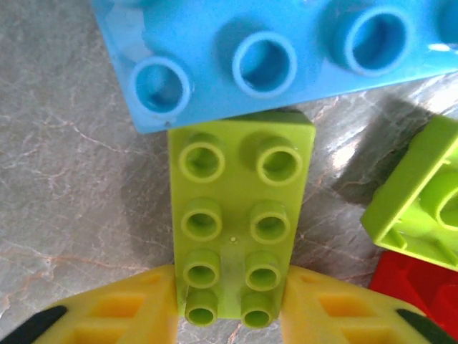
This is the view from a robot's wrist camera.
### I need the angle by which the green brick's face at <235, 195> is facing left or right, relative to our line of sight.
1 degree right

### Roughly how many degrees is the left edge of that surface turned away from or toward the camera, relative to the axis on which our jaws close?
0 degrees

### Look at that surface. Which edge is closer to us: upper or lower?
upper

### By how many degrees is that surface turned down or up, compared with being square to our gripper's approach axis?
3 degrees down

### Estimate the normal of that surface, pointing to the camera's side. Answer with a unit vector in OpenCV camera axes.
x=0.00, y=0.47, z=-0.88

